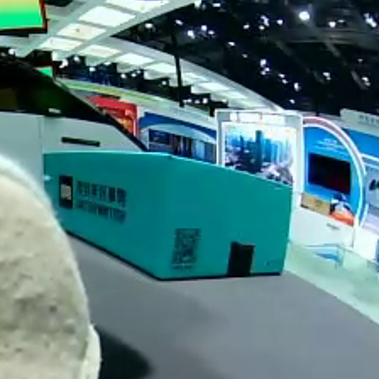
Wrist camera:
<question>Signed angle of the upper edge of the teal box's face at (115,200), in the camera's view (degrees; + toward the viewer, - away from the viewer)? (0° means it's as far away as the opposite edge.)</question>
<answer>-3</answer>
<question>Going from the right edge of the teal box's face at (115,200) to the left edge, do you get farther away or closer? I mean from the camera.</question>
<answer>Farther away</answer>
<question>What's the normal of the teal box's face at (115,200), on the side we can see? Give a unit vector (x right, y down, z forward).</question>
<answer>(-0.70, -0.08, -0.71)</answer>
